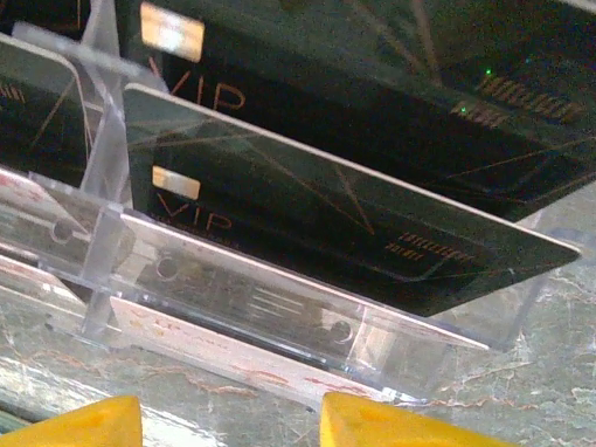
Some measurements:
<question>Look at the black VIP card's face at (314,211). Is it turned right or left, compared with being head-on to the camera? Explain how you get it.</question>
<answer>Normal (right, down, forward): x=-0.25, y=0.86, z=-0.44
Result: left</answer>
